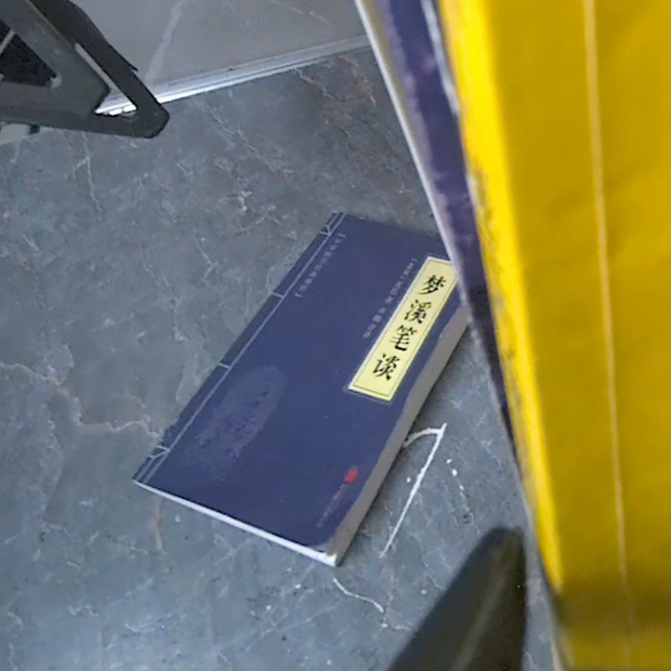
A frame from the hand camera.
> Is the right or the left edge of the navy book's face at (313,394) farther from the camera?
the left edge
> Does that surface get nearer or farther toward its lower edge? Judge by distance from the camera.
nearer
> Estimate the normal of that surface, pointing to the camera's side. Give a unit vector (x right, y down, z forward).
(-0.38, -0.54, -0.75)
